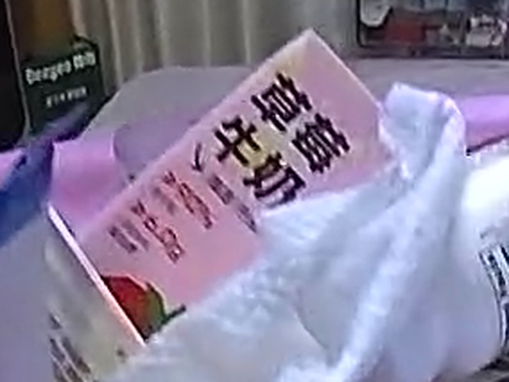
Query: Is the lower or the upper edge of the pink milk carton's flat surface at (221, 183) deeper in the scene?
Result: upper
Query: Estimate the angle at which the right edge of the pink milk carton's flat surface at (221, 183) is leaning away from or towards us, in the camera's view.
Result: away by 10 degrees
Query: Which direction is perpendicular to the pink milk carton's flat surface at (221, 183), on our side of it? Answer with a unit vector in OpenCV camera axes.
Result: [0.21, -0.19, -0.96]
